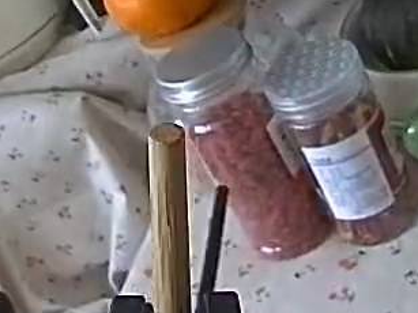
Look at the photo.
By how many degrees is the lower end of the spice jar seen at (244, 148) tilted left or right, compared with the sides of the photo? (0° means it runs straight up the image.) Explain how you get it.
Ends: lower (298, 257); upper (189, 40)
Result: 27 degrees right

